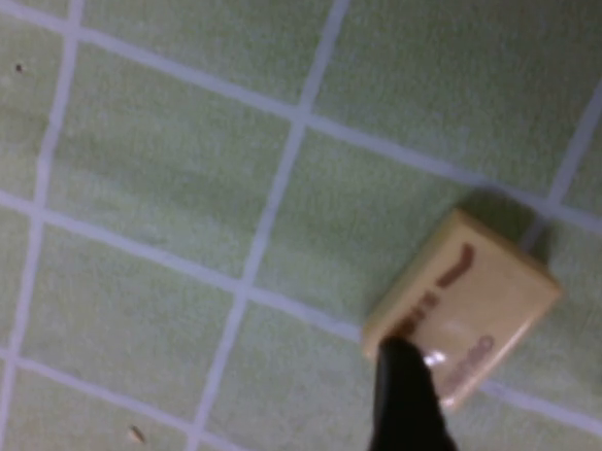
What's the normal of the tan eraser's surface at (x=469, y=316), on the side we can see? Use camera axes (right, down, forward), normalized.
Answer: (-0.18, 0.30, -0.94)
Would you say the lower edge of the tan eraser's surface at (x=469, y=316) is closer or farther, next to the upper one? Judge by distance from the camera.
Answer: Farther.
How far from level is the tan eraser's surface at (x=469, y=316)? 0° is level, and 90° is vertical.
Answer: 2°.
